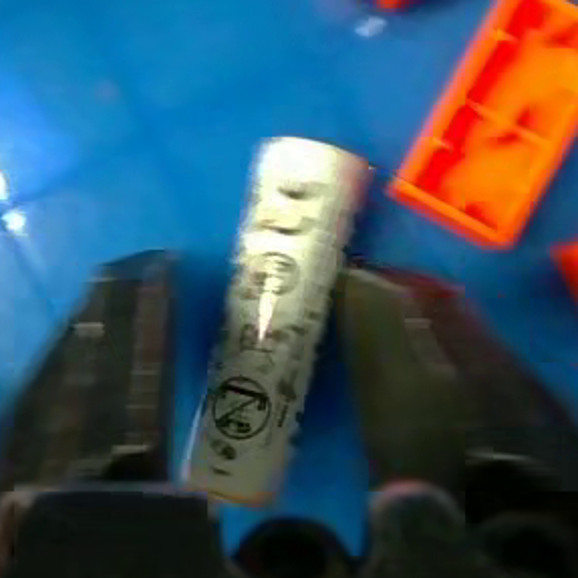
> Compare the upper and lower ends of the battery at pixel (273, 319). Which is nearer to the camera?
upper
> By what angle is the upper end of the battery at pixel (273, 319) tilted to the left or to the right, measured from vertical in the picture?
15 degrees right
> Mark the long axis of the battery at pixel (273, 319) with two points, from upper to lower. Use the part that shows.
(320, 142) and (224, 498)
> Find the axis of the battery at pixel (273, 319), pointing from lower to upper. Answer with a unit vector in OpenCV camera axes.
[0.25, -0.93, -0.25]
